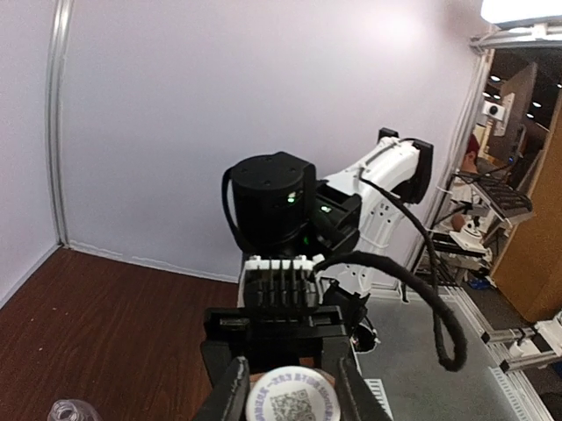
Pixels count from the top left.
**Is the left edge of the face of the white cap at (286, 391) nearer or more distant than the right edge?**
Nearer

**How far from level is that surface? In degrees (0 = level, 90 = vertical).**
29°

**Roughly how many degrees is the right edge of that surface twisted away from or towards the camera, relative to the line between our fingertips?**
Away by 9°

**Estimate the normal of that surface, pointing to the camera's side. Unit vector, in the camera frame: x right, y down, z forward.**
x=0.13, y=-0.61, z=-0.78

